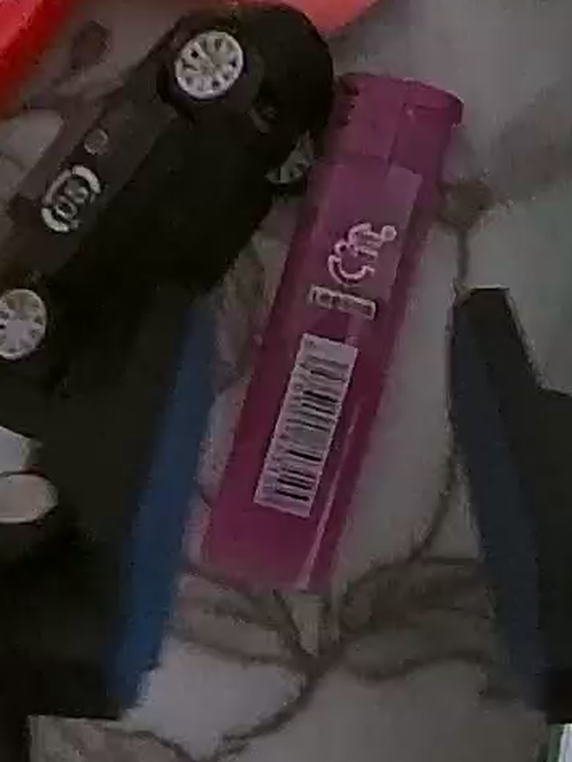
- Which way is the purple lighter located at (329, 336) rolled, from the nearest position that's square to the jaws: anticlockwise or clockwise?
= clockwise
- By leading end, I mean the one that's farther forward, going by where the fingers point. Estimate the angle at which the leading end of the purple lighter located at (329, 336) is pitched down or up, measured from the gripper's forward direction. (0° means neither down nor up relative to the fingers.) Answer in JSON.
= {"direction": "up", "degrees": 57}
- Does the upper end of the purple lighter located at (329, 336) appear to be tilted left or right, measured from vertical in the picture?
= right
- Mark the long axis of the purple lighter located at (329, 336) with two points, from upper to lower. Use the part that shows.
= (397, 75) and (258, 594)
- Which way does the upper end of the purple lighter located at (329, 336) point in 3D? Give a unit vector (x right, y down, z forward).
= (0.26, -0.97, -0.01)
